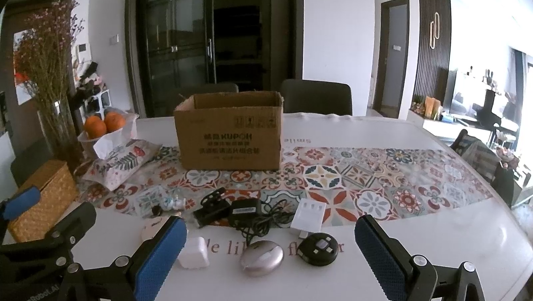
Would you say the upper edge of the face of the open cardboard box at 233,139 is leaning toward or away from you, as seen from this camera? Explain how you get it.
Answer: Normal (right, down, forward): [0.03, 0.49, -0.87]
Result: toward
